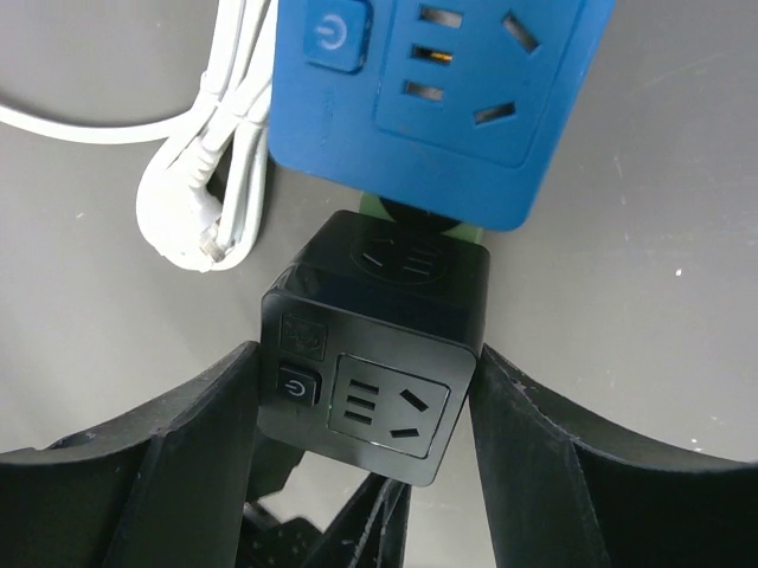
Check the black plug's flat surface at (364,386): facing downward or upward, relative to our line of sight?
downward
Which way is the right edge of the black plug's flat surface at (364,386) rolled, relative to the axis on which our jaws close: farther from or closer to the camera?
closer to the camera
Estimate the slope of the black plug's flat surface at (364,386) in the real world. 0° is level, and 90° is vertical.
6 degrees
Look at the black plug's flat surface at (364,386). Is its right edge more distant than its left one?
nope
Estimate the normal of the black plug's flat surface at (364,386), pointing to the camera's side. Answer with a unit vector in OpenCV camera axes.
[-0.22, 0.43, -0.88]
